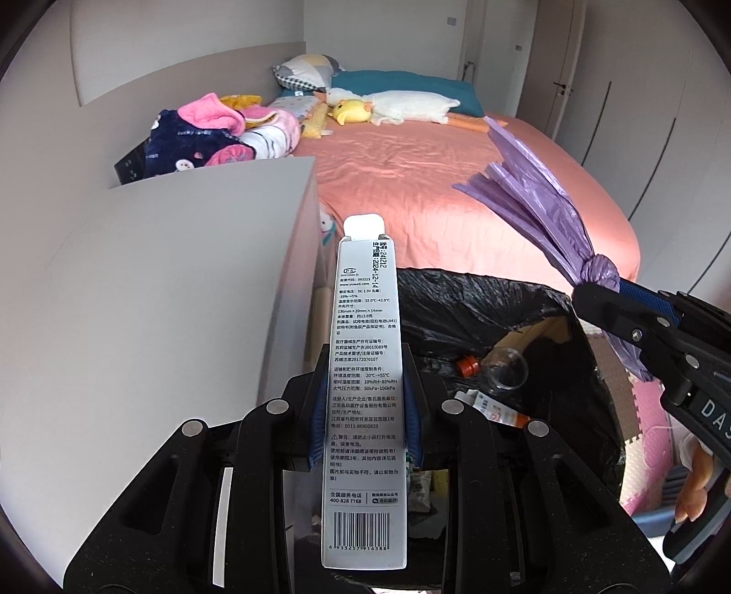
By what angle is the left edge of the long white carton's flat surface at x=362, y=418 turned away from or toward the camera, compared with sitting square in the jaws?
2° away.
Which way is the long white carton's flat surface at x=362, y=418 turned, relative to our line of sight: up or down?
Up.
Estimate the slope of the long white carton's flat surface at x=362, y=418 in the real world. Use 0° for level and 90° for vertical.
5°.
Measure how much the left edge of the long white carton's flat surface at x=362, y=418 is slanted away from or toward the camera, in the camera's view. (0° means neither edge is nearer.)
2° away.
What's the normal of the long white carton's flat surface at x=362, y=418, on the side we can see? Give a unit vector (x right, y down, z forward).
[-0.02, -0.56, -0.83]
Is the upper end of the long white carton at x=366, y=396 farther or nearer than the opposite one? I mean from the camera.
Farther.
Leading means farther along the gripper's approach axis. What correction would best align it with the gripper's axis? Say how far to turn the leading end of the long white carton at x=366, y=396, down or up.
Turn it 40° down.
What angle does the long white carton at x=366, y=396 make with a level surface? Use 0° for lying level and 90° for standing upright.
4°.
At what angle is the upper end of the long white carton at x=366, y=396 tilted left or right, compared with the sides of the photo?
0°.
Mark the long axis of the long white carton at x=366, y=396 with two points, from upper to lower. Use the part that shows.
x=366, y=217 and x=366, y=570
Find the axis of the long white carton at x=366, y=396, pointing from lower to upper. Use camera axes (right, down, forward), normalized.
[0.00, -0.83, 0.56]
